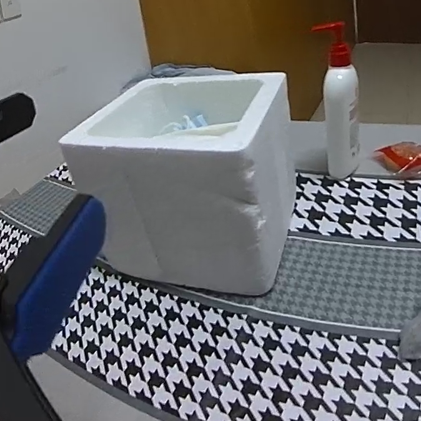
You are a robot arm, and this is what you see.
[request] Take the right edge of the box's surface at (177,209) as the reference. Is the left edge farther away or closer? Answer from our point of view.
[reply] Farther away.
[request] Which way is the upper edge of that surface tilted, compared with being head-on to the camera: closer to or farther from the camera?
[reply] Closer.
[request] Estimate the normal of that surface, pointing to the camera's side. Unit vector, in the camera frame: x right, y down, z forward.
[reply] x=-0.31, y=0.61, z=-0.73
